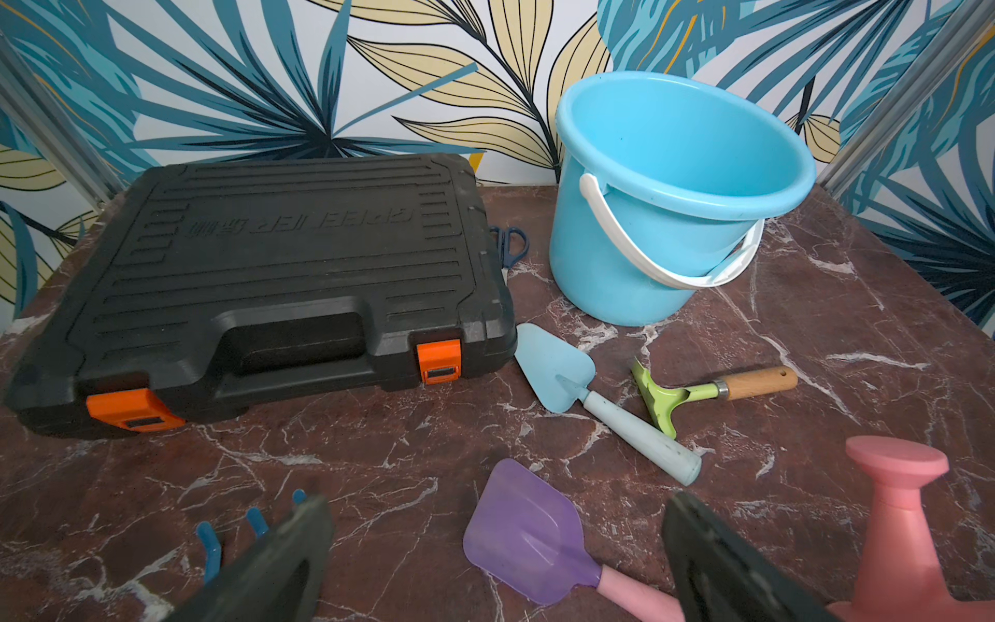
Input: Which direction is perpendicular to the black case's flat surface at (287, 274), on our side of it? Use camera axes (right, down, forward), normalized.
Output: x=0.08, y=-0.61, z=-0.79
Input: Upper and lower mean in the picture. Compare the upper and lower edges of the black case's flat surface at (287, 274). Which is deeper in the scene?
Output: upper
